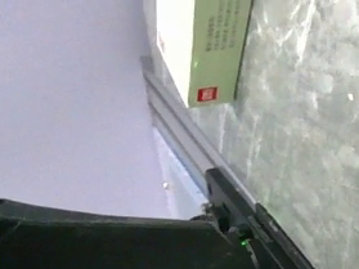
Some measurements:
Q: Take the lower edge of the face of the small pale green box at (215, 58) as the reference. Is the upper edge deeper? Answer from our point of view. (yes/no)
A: no
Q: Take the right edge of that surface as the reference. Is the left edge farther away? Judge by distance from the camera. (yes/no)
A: no
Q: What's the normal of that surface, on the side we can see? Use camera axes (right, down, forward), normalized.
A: x=0.28, y=0.79, z=-0.55
